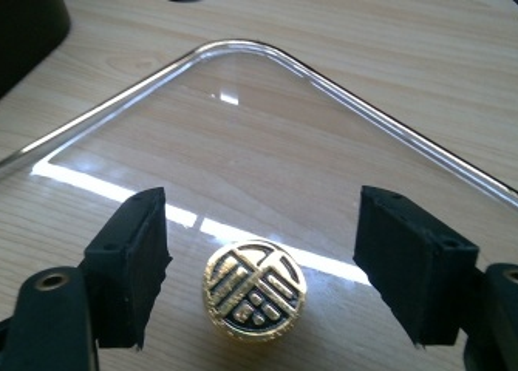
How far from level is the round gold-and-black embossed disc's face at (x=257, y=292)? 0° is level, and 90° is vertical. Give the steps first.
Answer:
Normal (right, down, forward): x=0.05, y=-0.46, z=-0.89
Up: x=0.10, y=-0.54, z=-0.83
Result: 6°
